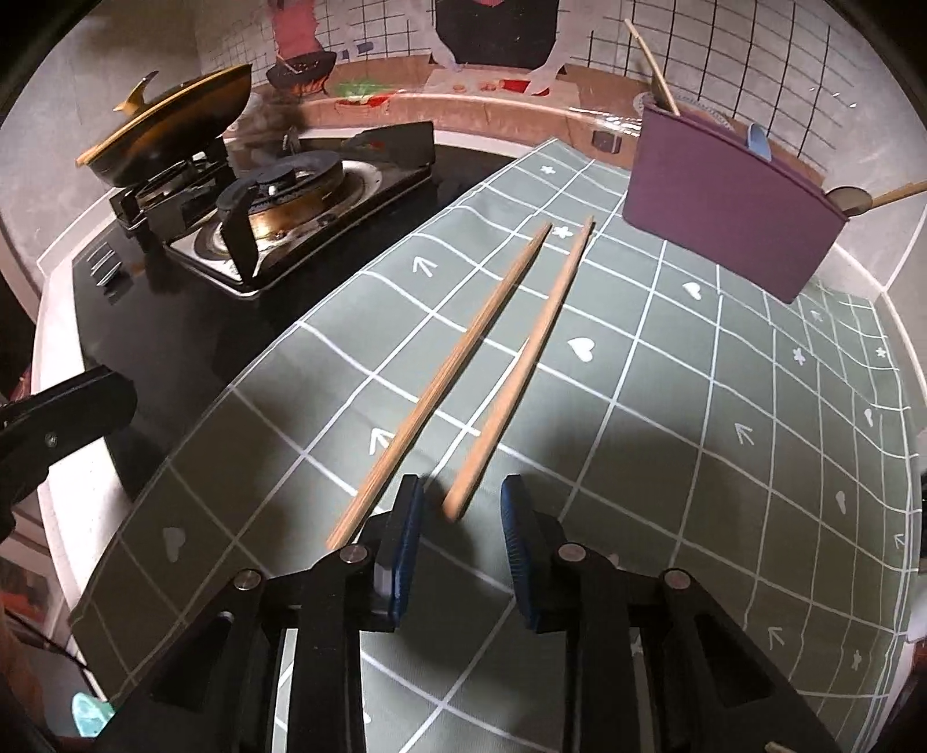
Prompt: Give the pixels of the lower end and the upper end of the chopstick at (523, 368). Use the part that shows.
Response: (447, 518) and (593, 217)

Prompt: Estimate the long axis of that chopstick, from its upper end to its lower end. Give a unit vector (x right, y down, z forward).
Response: [-0.44, 0.73, -0.53]

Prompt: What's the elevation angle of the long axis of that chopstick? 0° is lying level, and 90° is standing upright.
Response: 0 degrees.

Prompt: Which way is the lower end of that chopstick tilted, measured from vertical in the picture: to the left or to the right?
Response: Left.

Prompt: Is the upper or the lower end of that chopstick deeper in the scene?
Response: Upper.

